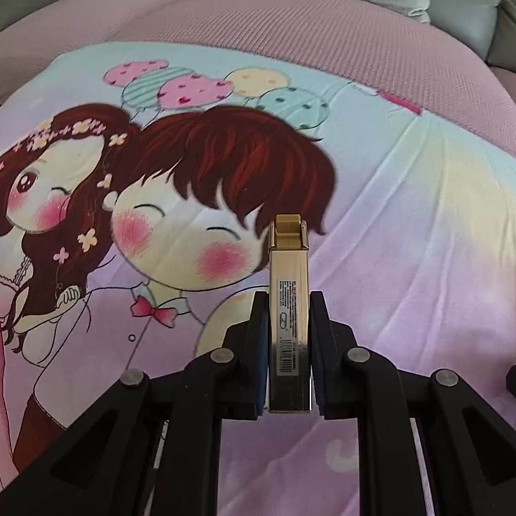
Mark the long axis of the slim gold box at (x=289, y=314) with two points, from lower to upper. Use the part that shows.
(x=290, y=413) and (x=288, y=214)

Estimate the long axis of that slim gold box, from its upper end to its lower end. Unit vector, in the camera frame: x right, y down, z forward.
(-0.03, 0.92, -0.38)

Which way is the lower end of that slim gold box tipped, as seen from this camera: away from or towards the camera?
towards

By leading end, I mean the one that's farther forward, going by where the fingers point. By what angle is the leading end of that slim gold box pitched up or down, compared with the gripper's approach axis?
46° up

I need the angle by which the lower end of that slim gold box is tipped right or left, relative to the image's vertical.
1° right

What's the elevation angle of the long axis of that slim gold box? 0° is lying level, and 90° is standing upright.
1°

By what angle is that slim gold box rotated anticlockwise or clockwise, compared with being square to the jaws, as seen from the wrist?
0°

